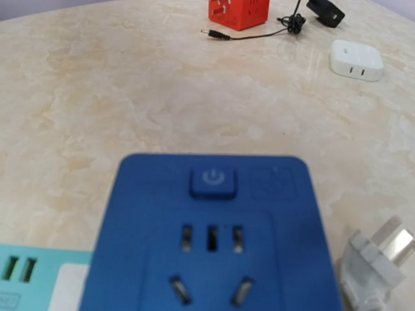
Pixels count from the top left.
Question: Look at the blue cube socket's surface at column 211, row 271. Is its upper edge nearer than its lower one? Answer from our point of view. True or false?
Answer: false

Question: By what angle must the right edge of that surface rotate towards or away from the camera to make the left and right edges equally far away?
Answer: turn it 4 degrees towards the camera

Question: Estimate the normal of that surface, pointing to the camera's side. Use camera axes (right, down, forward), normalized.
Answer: x=0.05, y=-0.72, z=-0.70

